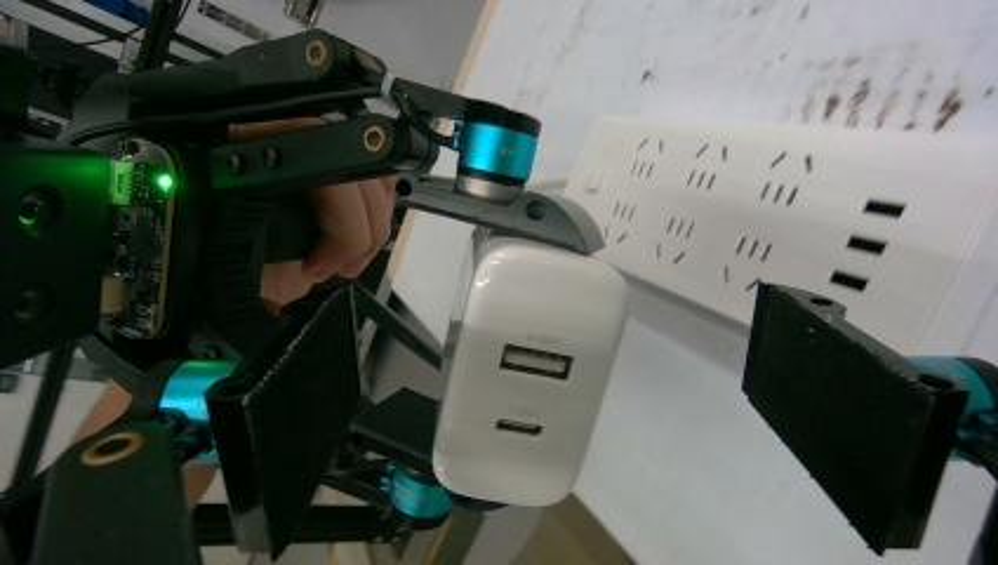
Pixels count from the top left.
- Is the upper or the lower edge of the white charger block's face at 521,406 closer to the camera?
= upper
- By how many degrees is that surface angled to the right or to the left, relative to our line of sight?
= 0 degrees
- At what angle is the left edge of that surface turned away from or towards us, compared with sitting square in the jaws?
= 3 degrees away
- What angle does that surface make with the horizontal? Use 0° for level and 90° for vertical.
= 61 degrees
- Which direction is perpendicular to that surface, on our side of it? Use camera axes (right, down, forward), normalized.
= (-0.04, 0.26, -0.97)
